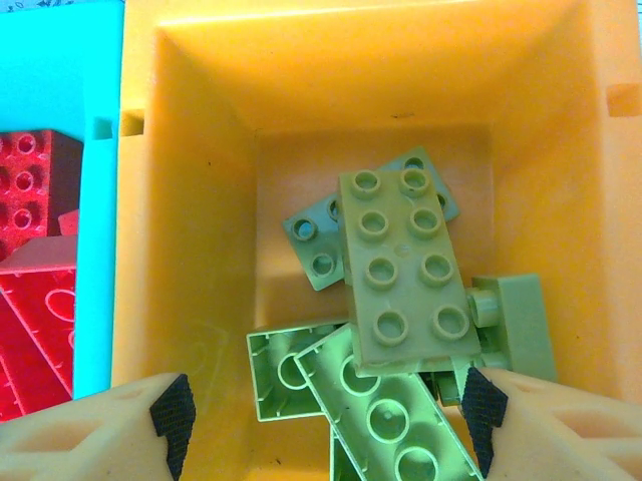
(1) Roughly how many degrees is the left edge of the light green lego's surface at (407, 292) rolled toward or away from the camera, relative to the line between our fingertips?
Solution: Away by 3°
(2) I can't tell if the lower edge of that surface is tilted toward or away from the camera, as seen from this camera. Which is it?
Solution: Toward
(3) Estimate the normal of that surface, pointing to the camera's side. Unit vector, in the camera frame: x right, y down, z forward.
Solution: (-0.06, -0.46, -0.88)
